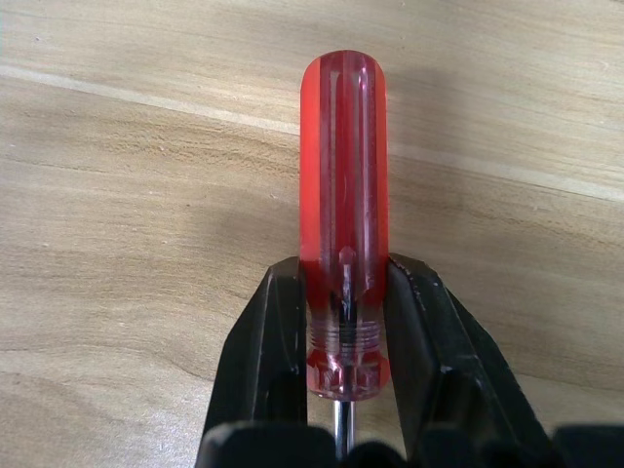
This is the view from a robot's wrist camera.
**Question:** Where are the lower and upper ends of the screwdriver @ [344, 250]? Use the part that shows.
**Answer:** [346, 457] and [343, 50]

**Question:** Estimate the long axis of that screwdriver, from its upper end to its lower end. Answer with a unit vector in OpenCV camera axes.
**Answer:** (0.01, 1.00, -0.02)

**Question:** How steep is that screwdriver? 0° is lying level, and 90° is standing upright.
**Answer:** 8°.

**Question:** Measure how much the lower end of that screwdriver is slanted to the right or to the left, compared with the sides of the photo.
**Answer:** 0°.

